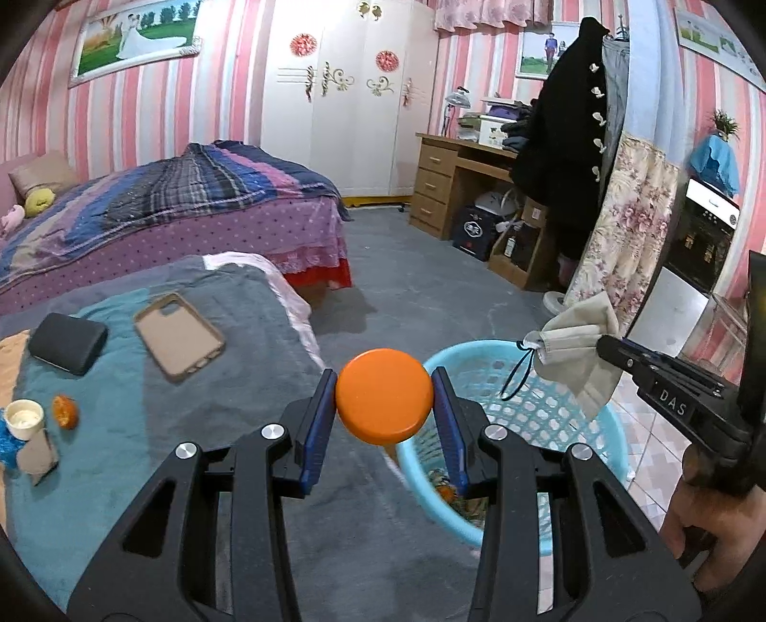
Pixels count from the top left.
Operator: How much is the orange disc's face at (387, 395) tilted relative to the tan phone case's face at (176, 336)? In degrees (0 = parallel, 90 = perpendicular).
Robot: 20 degrees
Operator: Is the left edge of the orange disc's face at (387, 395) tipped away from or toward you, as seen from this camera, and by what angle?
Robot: Toward by 4 degrees
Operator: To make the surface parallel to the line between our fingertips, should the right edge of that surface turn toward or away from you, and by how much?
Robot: Turn it toward me by 2 degrees
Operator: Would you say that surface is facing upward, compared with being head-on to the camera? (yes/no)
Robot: Yes
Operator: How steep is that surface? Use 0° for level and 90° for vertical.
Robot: 18 degrees
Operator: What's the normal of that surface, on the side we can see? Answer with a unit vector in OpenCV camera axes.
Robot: [0.06, -0.56, -0.83]
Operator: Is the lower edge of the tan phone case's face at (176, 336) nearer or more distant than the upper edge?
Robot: Nearer
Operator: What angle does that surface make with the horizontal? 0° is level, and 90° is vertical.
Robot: 2 degrees
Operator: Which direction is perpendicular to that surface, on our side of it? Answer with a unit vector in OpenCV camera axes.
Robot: [0.09, -0.81, -0.58]
